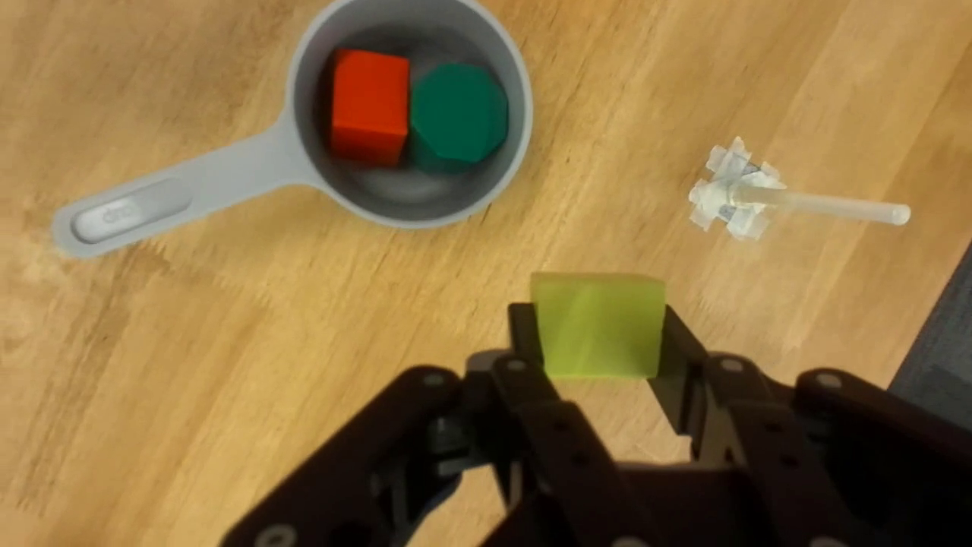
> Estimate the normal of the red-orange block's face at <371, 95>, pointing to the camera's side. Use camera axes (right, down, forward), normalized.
x=0.30, y=-0.11, z=-0.95
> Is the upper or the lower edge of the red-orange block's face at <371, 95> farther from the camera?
The upper edge.
